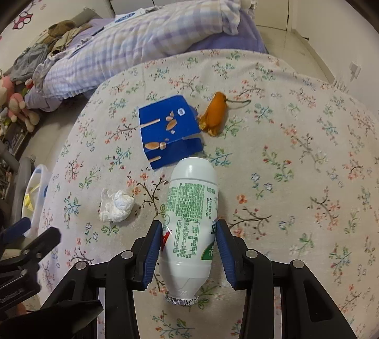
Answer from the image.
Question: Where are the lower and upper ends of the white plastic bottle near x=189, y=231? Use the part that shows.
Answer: x=180, y=304 and x=196, y=157

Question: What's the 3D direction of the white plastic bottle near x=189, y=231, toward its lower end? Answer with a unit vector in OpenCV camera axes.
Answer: (-0.11, 0.90, -0.43)

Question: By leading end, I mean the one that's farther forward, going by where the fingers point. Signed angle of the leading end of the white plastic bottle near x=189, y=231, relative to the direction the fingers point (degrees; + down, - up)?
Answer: -55

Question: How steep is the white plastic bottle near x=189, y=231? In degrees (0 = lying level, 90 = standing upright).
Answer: 1°.

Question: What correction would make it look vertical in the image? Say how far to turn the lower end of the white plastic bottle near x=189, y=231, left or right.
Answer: Turn it right by 6°.

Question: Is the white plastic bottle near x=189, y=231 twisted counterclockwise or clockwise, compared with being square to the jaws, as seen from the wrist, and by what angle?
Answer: Clockwise by 7°.

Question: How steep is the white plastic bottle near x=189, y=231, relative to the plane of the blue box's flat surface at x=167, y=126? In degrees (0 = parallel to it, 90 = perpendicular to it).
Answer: 2°.

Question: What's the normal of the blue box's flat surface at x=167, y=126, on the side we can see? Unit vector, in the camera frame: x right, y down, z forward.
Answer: (-0.15, -0.47, -0.87)

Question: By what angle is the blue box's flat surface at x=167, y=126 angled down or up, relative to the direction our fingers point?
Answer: Up by 38°.

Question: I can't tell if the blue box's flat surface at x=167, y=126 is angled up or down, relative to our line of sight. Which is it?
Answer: Up.

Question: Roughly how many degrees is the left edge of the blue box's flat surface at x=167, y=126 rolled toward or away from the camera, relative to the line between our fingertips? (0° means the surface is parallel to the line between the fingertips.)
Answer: Away from the camera by 9°.

